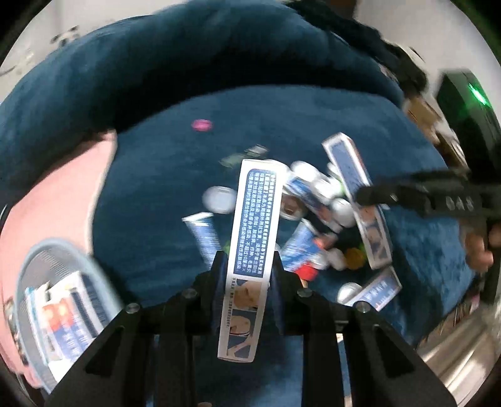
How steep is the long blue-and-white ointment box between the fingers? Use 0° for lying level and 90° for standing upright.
25°
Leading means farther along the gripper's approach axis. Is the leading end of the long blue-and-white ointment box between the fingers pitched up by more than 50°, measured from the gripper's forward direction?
Yes
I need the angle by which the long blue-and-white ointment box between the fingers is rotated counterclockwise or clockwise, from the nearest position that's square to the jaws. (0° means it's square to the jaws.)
8° clockwise
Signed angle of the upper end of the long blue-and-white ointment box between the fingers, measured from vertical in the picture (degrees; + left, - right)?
-9
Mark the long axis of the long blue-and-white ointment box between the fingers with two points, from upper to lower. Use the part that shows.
(264, 158) and (234, 362)
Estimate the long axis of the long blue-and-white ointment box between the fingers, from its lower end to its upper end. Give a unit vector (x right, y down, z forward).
[0.14, -0.98, 0.11]
